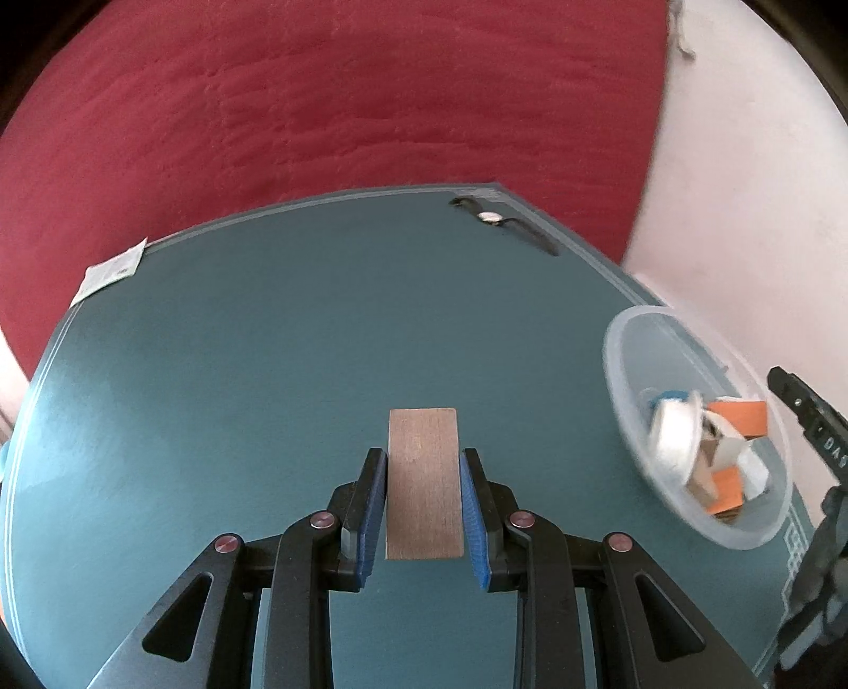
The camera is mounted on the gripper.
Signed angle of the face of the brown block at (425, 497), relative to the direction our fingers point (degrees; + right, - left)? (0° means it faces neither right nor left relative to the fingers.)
1

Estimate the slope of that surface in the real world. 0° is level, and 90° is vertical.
12 degrees

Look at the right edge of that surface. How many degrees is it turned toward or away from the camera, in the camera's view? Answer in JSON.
{"direction": "away", "degrees": 2}

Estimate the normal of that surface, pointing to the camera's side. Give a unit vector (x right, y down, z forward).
[0.02, -0.56, -0.83]

